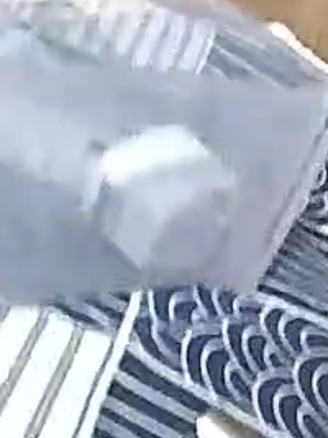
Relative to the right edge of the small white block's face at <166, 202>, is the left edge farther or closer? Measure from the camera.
Closer.
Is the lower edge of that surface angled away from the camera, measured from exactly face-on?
Yes.
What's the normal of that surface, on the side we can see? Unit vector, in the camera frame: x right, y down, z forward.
(0.60, 0.62, -0.51)
